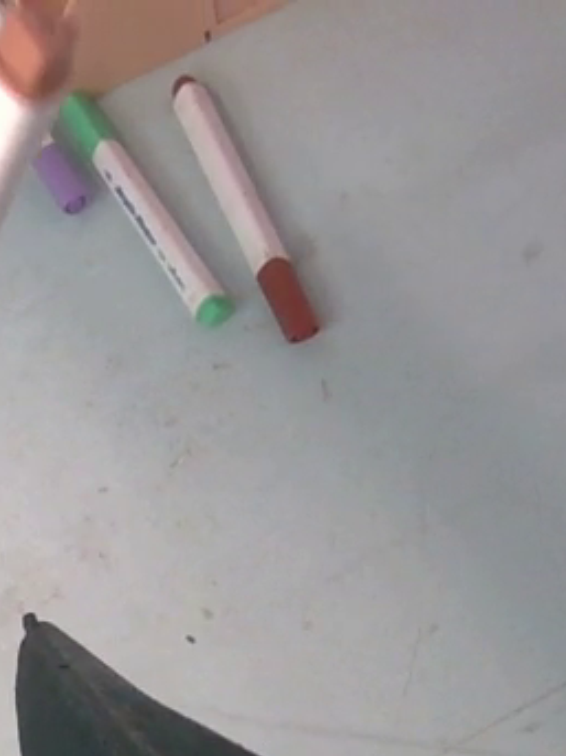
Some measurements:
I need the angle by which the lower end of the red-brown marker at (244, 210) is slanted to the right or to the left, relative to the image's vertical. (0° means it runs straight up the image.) 26° right
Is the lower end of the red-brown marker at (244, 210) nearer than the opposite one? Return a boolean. true
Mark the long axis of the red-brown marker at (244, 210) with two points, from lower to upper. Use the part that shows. (306, 338) and (180, 79)
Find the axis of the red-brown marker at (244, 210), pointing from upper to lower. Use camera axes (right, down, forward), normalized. (0.38, 0.85, -0.36)
